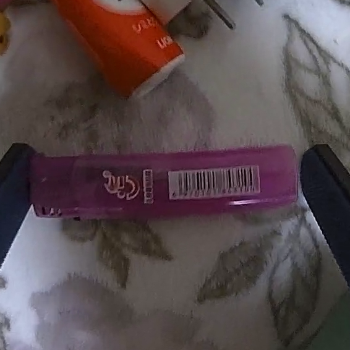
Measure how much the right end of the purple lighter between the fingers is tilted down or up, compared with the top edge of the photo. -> Up by 4 degrees.
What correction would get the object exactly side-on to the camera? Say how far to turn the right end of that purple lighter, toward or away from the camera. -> 0 degrees.
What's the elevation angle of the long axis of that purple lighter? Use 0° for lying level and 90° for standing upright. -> 2 degrees.
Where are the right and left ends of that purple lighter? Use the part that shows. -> column 298, row 171 and column 30, row 189
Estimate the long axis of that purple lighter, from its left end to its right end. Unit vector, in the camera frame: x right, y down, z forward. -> (1.00, -0.07, 0.03)
